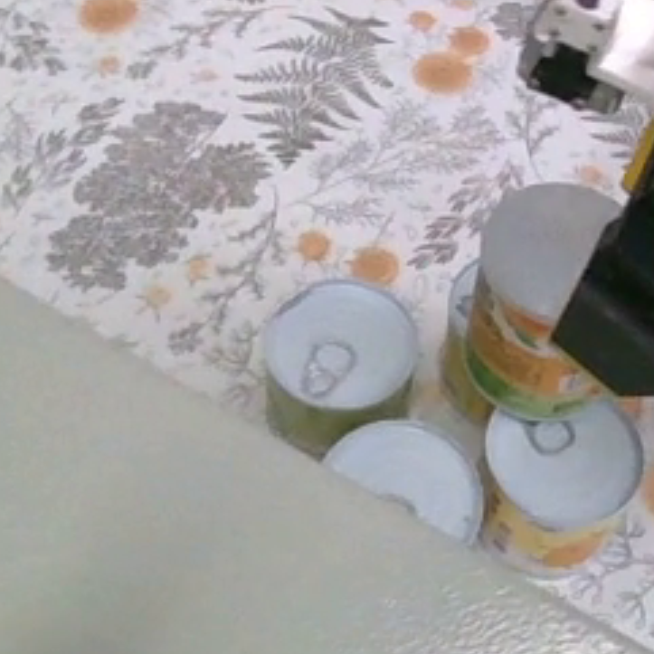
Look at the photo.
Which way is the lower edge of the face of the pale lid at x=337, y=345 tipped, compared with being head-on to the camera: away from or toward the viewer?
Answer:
Toward.
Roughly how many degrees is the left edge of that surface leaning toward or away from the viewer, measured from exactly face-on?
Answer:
1 degree toward.
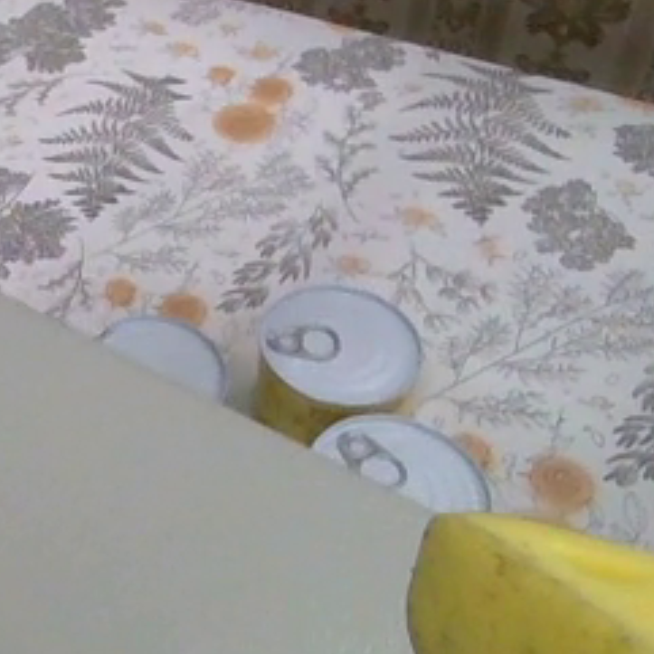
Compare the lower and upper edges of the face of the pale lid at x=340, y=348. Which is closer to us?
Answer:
Lower.
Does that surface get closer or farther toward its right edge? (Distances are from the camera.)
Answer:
Farther.
